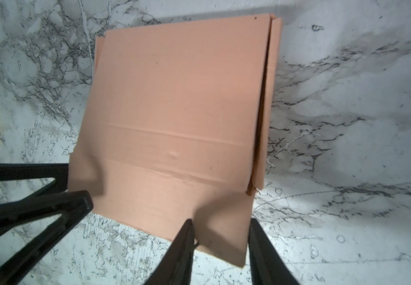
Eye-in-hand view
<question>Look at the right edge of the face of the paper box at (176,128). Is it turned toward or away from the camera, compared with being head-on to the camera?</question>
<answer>toward</answer>
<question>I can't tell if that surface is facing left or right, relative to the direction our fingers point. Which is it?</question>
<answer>left</answer>
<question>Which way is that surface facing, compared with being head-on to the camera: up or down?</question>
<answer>up</answer>
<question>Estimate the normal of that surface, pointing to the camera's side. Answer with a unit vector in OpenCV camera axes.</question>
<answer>[-0.37, -0.09, -0.93]</answer>
